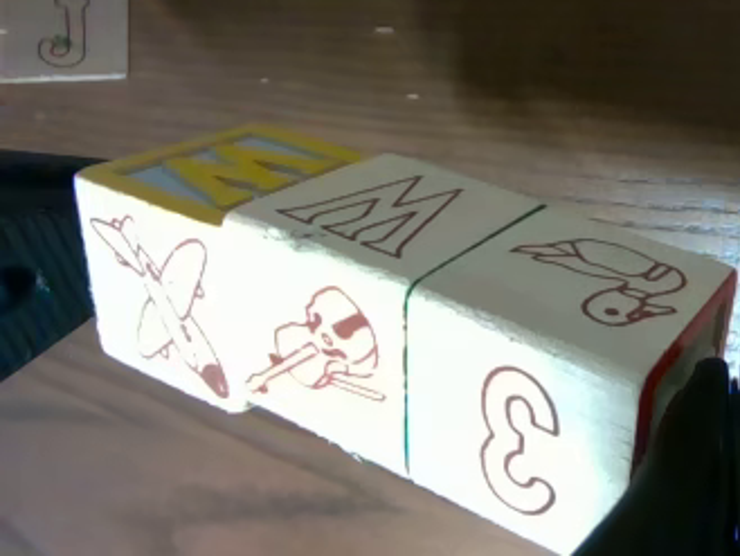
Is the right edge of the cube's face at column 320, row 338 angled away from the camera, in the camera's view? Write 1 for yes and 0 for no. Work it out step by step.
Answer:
Normal (right, down, forward): [-0.69, 0.33, -0.64]
Result: 0
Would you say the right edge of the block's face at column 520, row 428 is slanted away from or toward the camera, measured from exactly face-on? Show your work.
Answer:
Normal (right, down, forward): [-0.67, 0.36, -0.65]
Result: toward the camera
